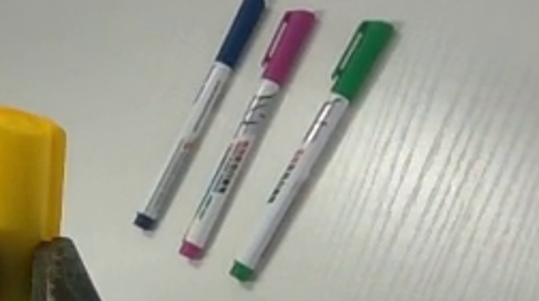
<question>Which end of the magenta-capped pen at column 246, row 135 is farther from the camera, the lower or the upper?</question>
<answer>upper</answer>
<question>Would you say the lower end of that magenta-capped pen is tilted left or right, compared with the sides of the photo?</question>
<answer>left</answer>
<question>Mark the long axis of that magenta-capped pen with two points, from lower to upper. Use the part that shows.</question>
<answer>column 188, row 258 and column 305, row 9</answer>
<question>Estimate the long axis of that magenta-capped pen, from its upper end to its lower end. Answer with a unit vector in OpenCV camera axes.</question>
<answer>(-0.41, 0.90, -0.17)</answer>
